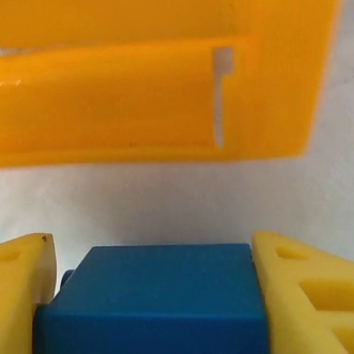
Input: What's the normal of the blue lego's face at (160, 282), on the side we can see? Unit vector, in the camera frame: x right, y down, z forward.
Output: (-0.05, -0.98, -0.18)
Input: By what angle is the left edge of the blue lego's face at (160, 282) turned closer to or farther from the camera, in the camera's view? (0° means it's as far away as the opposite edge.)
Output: farther by 6°
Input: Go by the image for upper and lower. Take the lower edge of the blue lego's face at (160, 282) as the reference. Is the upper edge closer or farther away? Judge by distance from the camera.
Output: farther away
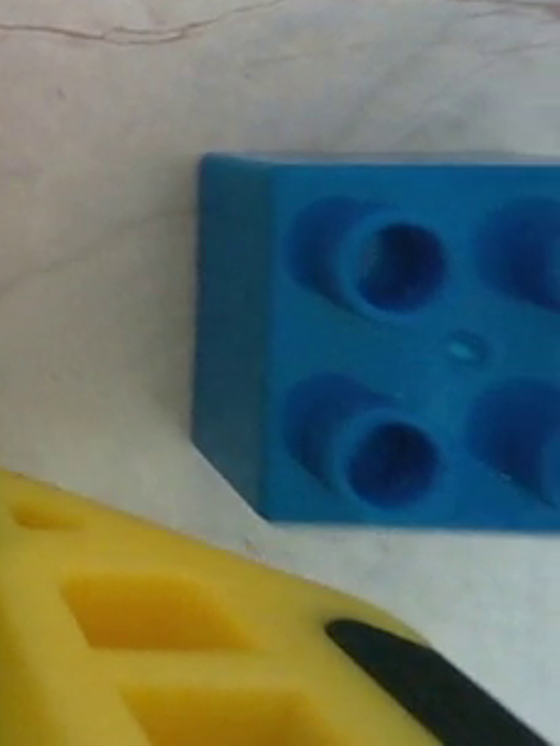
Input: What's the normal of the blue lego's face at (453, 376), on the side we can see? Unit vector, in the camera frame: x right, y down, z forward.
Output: (0.34, 0.22, -0.92)
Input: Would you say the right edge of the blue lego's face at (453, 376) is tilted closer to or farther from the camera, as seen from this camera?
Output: farther
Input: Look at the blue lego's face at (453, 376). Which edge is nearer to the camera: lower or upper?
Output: upper
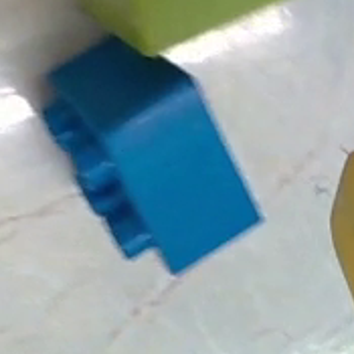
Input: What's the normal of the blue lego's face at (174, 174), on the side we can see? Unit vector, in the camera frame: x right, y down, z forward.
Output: (0.39, 0.41, -0.83)
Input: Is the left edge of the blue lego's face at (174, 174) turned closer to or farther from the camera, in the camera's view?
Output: closer
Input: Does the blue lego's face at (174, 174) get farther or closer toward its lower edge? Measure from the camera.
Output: farther
